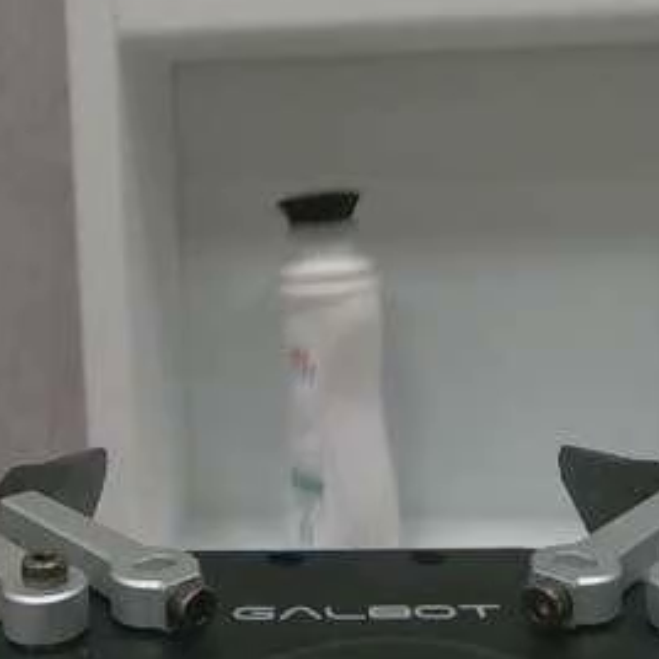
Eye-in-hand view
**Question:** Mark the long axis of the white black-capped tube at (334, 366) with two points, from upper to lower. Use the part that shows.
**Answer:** (317, 190) and (351, 549)

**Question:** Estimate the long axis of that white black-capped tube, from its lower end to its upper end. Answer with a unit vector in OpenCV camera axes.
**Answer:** (-0.09, -0.99, -0.09)

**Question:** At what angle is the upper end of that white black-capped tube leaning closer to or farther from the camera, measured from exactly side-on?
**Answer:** 8° closer

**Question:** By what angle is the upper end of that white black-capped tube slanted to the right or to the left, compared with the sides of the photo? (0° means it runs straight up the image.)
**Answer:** 5° left

